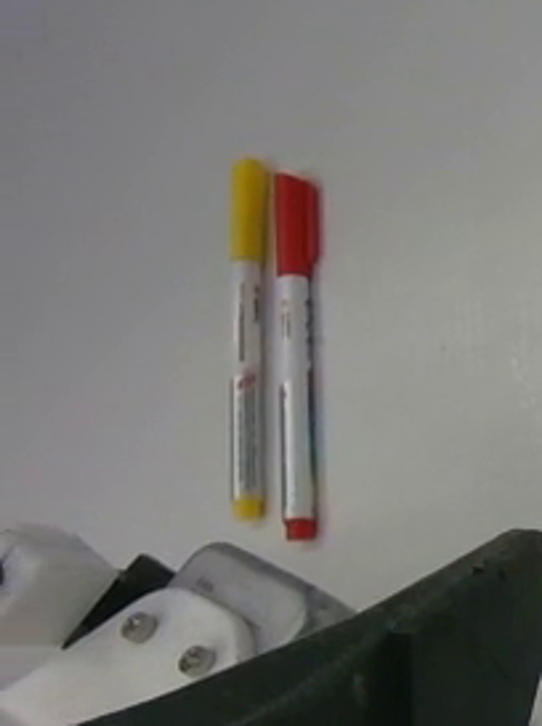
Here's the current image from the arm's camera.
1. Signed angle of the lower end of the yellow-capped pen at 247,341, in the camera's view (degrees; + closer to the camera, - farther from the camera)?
15
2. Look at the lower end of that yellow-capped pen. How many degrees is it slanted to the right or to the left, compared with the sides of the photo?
to the left by 1°
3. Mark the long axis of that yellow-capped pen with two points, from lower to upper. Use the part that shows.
245,520 and 250,158
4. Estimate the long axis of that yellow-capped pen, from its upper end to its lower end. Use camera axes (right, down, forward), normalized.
[-0.02, 0.97, -0.24]
